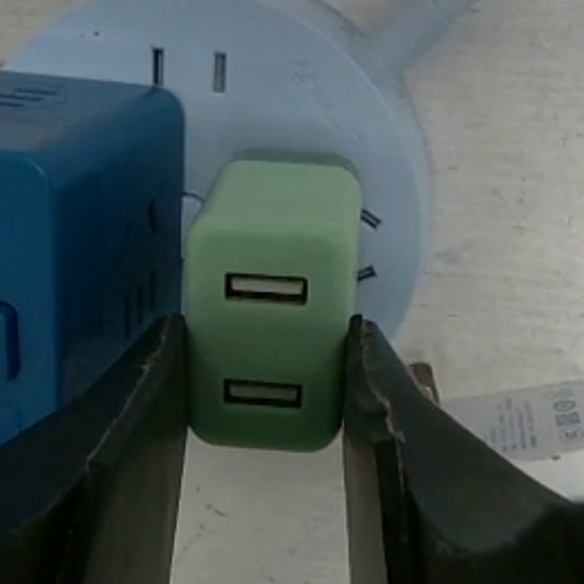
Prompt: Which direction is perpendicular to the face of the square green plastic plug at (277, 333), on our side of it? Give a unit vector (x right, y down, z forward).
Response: (-0.08, 0.35, -0.93)

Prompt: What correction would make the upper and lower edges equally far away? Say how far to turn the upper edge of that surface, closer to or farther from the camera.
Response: turn it farther from the camera by 23 degrees

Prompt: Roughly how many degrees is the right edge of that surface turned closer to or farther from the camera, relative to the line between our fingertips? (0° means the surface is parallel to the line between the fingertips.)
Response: closer by 4 degrees

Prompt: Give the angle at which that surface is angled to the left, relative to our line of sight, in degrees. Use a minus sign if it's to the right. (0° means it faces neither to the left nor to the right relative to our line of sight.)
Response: 6

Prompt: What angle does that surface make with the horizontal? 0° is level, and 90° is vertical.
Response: 5 degrees

